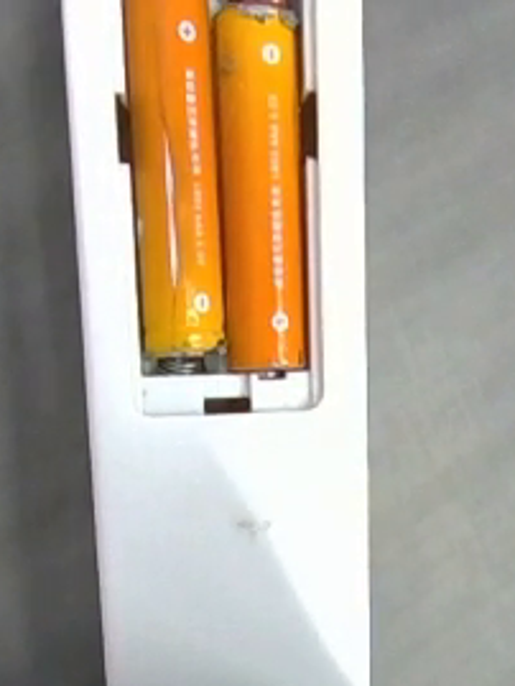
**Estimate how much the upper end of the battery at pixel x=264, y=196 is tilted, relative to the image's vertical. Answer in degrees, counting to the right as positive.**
-1

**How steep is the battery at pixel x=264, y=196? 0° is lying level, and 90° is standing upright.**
1 degree

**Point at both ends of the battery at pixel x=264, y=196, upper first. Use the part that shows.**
x=260, y=0 and x=267, y=370

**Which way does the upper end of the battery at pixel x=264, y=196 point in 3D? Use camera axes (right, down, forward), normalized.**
(-0.02, -1.00, 0.06)

